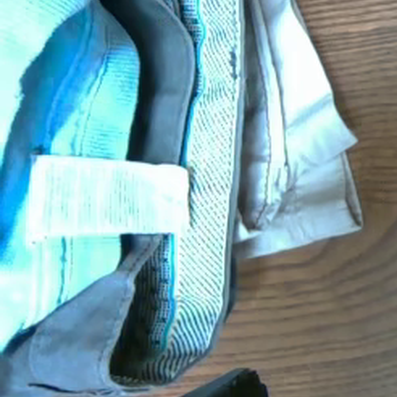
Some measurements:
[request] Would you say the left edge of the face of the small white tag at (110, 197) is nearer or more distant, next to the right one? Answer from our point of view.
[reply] nearer
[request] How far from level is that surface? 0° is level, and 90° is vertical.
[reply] 59 degrees
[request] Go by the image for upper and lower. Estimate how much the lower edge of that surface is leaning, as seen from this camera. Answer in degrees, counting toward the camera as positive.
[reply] 0
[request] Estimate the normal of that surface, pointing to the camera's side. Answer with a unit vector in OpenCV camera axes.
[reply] (0.45, 0.01, -0.89)
